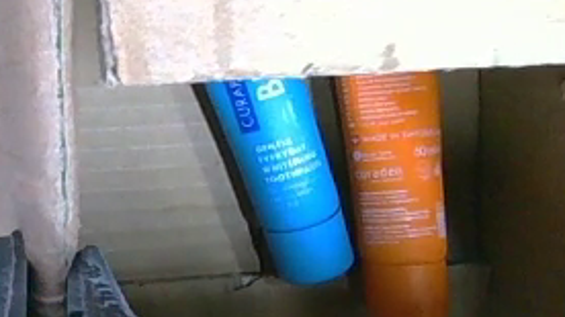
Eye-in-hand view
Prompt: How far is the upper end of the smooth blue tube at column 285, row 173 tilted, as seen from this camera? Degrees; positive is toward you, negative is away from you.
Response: 15

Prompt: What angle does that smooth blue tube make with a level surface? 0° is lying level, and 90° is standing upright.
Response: 2 deg

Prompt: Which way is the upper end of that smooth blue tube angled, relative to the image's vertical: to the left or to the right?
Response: To the left

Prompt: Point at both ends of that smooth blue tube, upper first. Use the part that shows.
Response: column 250, row 66 and column 320, row 283

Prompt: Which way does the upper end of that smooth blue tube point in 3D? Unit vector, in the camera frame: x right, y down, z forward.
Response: x=-0.29, y=-0.93, z=-0.24

